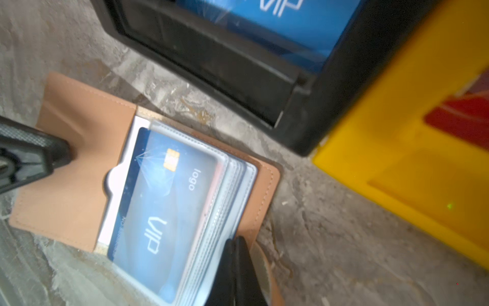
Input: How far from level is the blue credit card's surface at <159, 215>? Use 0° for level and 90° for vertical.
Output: 3°
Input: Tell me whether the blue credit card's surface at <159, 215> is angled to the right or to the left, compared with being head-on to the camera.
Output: Left
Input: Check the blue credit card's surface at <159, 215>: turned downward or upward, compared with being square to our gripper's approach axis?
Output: Up
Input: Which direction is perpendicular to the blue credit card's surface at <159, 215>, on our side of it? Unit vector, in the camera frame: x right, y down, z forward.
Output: (-0.19, 0.03, -0.98)
